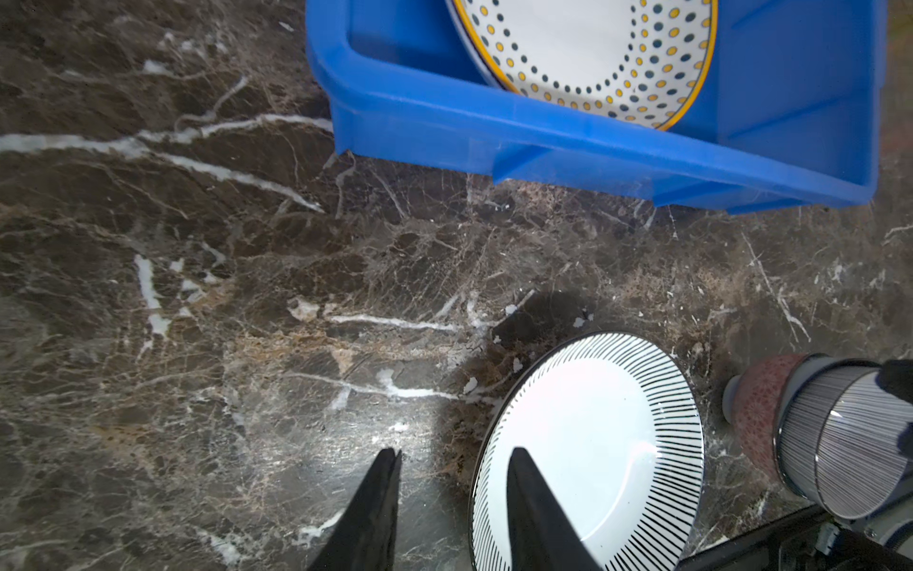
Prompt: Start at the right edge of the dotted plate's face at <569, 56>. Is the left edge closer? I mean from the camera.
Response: Yes

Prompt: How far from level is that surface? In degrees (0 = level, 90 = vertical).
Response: 5°

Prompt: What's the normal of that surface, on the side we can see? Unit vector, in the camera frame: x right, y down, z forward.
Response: (0.31, -0.05, -0.95)

